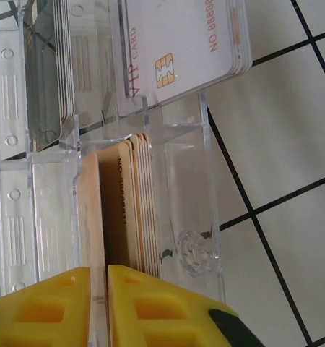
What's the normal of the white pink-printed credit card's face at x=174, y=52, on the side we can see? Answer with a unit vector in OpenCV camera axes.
(-0.63, 0.00, -0.78)

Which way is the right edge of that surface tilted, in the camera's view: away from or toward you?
toward

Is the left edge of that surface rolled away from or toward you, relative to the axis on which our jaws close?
away

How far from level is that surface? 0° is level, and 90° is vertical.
56 degrees

